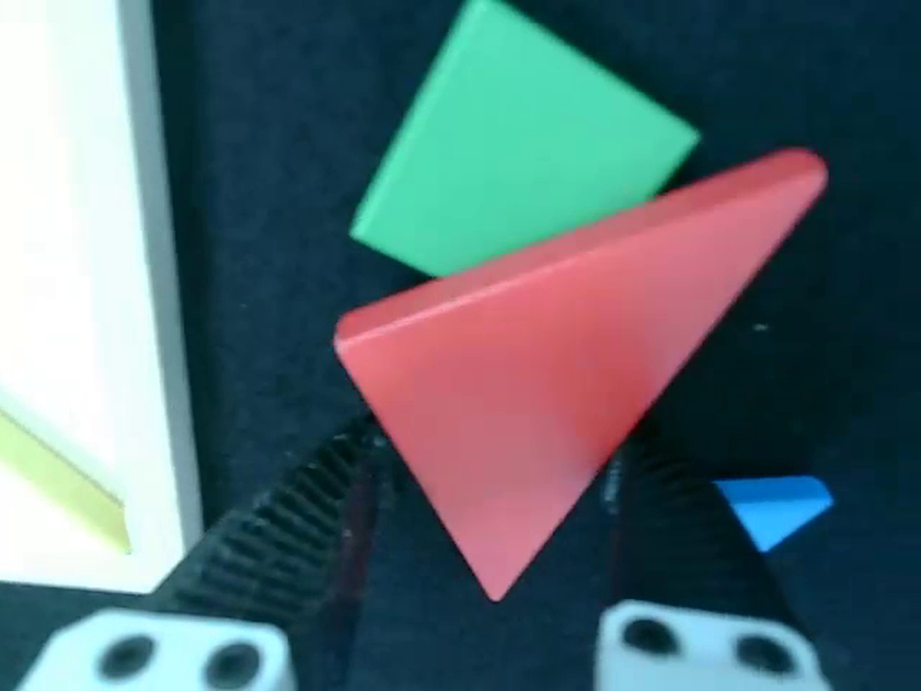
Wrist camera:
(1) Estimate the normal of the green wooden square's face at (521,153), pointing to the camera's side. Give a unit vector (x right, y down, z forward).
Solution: (0.03, 0.53, -0.84)
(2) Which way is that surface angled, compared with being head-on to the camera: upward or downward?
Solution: down
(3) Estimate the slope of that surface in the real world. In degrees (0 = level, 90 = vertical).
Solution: 5 deg
